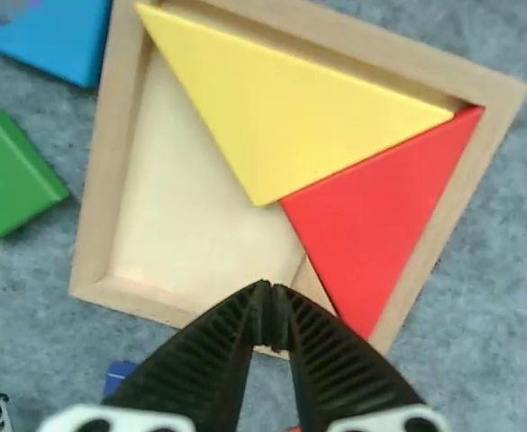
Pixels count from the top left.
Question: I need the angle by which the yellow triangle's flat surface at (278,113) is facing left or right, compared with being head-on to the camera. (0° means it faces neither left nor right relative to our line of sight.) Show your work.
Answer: Normal (right, down, forward): x=-0.08, y=0.40, z=-0.91
Result: Left by 3°.

